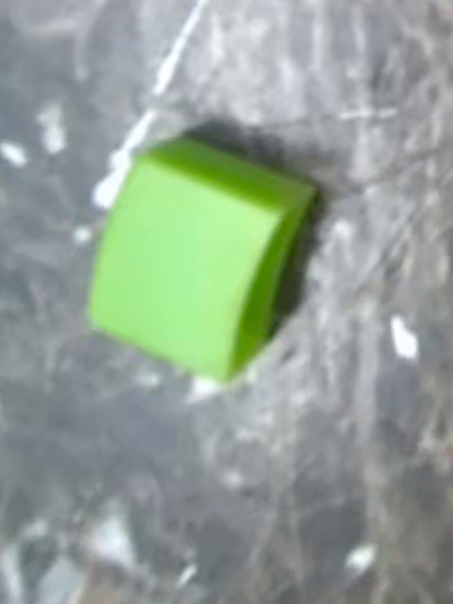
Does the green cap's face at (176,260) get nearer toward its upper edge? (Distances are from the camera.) yes
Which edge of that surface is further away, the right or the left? the left edge
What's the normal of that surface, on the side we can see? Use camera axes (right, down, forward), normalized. (-0.47, 0.33, -0.82)
